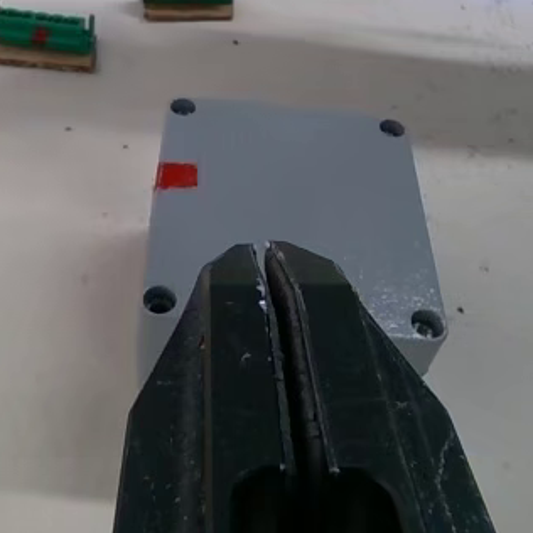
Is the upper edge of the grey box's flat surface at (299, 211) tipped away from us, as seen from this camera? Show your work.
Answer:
Normal (right, down, forward): (0.14, -0.60, -0.78)
Result: Yes
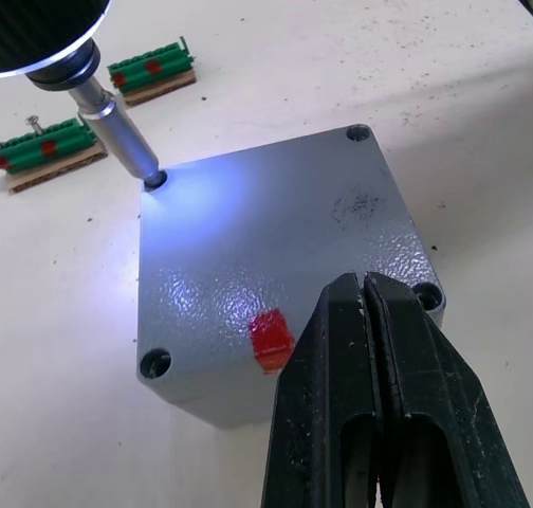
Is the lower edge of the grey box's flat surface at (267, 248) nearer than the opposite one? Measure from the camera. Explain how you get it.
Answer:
Normal (right, down, forward): (-0.19, -0.54, -0.82)
Result: Yes
